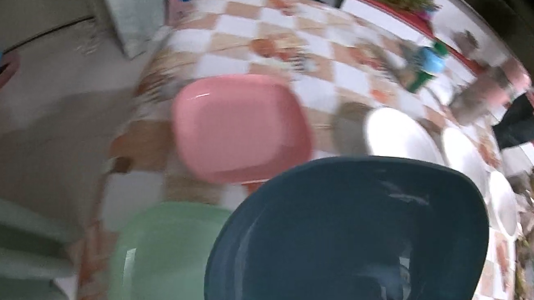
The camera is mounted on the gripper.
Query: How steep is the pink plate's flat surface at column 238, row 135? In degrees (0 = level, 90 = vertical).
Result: 2°.
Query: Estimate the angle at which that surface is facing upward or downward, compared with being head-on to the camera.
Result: 32° up.
